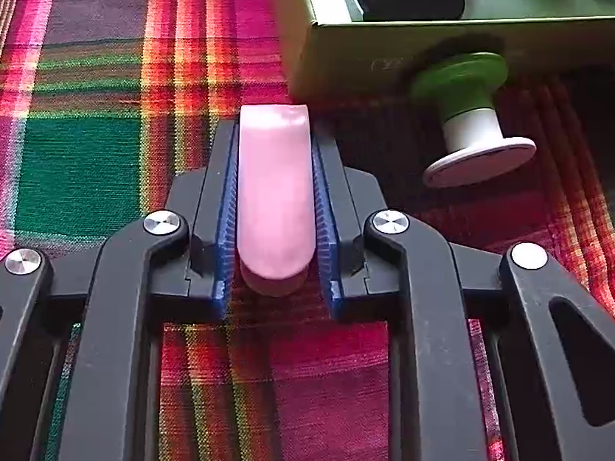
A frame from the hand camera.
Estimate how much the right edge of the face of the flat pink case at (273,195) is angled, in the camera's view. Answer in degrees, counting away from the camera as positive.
1

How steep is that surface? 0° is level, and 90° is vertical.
7 degrees.

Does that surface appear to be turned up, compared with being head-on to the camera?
Yes.

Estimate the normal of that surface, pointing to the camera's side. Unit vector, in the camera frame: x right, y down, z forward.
x=0.09, y=-0.25, z=-0.96

